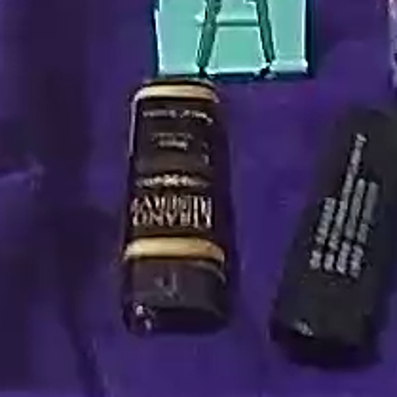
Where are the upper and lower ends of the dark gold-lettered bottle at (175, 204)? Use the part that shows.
(180, 75) and (172, 332)
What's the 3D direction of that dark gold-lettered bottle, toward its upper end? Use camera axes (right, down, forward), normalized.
[0.00, -0.72, 0.70]
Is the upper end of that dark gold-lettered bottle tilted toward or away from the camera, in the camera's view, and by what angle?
45 degrees away
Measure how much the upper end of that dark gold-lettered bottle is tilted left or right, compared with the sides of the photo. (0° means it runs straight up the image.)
2 degrees right
